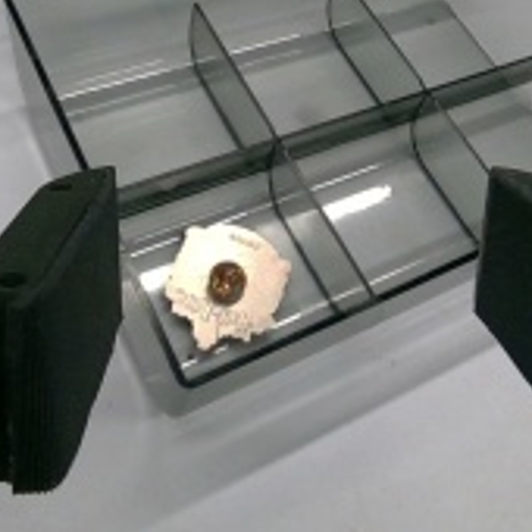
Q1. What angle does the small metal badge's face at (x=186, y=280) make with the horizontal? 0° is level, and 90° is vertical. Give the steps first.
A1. Normal (right, down, forward): [0.19, -0.46, -0.87]
Up: [0.20, -0.42, -0.89]
Result: 2°

